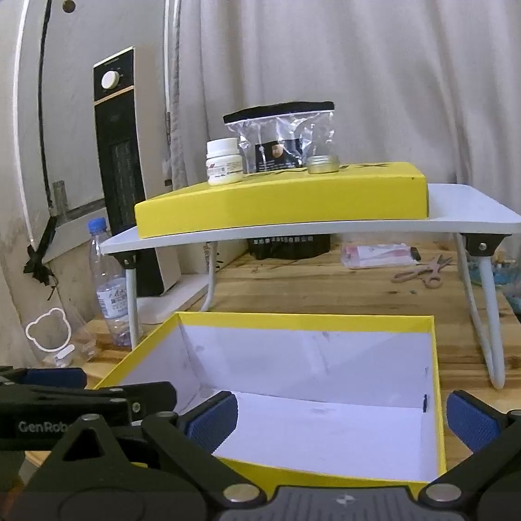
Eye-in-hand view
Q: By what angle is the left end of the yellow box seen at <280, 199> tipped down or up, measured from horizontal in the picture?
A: down by 5 deg
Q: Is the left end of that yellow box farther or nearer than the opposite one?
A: farther
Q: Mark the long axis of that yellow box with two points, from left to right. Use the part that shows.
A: <136, 220> and <427, 193>
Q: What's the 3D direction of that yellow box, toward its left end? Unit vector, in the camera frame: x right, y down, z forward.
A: (-0.92, 0.04, 0.39)
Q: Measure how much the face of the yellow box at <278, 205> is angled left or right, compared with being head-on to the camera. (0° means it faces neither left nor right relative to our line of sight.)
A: left by 19 deg
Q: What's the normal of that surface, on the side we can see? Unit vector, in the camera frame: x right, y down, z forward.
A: (-0.36, 0.28, -0.89)
